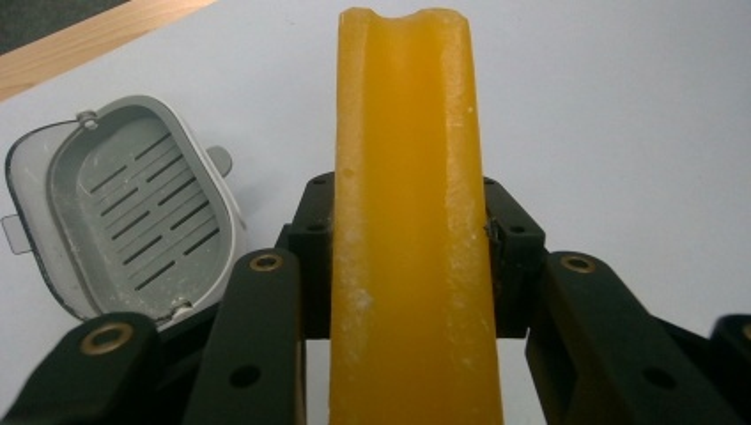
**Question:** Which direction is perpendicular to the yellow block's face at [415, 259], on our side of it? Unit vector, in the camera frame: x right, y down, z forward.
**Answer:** (0.03, -0.31, -0.95)

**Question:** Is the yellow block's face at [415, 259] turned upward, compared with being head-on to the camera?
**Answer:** Yes.

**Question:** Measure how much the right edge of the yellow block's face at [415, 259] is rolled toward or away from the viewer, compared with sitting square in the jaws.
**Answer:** Away from the viewer by 2°.

